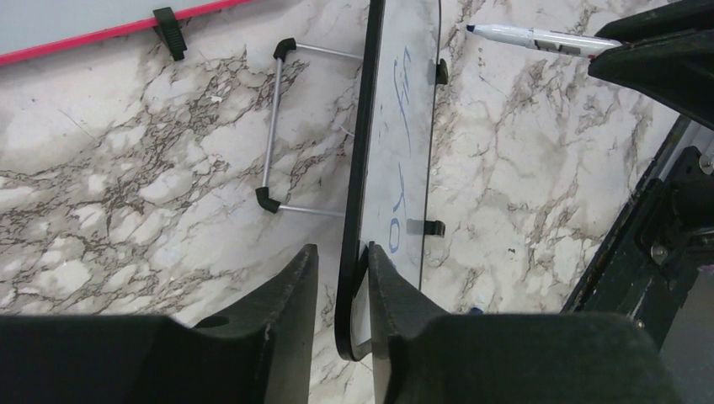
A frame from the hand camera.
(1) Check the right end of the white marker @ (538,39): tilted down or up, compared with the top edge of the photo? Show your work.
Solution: Ends: right (618,52); left (467,27)
Result: Down.
